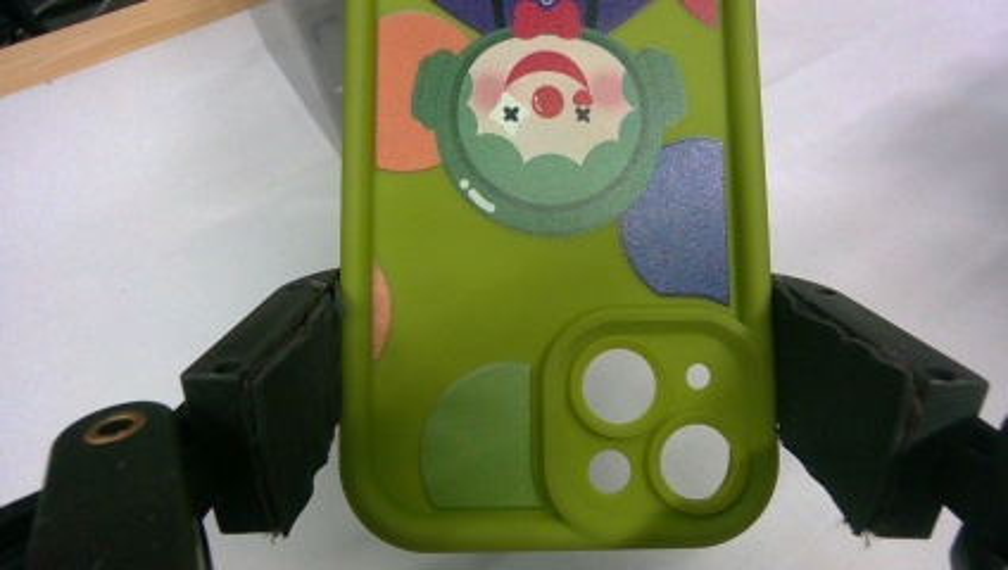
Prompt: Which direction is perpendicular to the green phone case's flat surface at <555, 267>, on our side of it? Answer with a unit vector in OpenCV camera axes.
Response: [-0.01, -0.09, -1.00]

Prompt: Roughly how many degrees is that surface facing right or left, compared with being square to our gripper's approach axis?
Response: 1 degree left

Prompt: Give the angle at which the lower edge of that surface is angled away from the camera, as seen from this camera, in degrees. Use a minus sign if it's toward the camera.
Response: -7

